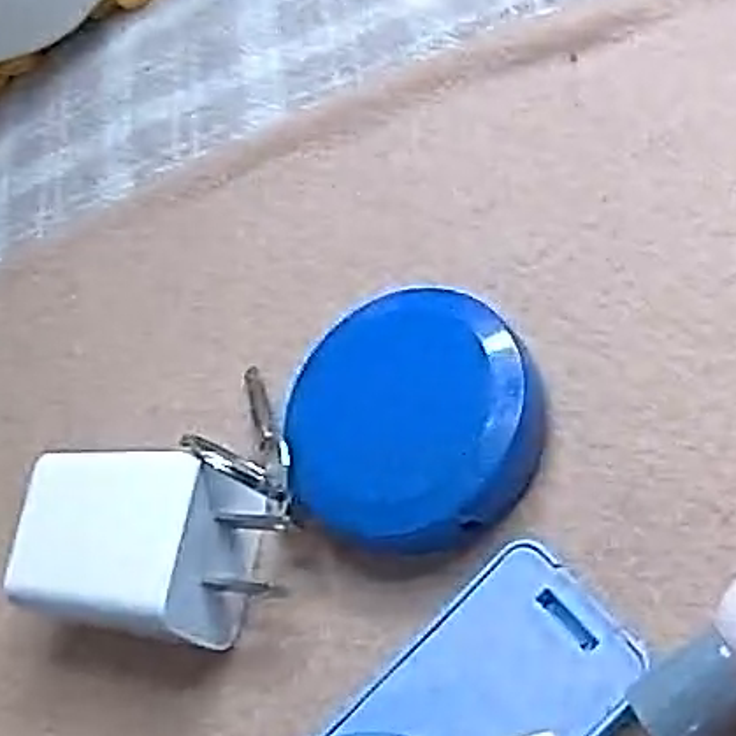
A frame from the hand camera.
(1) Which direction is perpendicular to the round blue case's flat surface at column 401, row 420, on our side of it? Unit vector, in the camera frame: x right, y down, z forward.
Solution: (-0.45, -0.40, -0.80)
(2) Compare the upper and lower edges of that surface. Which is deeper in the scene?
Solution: Upper.
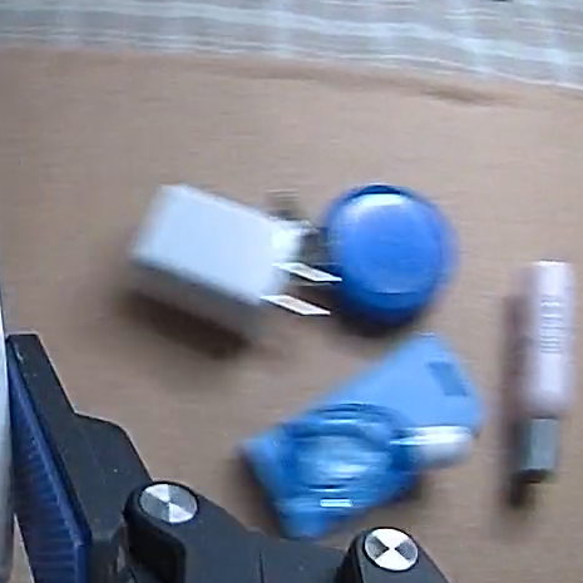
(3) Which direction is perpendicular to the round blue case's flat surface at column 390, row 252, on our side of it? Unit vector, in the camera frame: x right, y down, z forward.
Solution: (0.23, -0.45, -0.86)
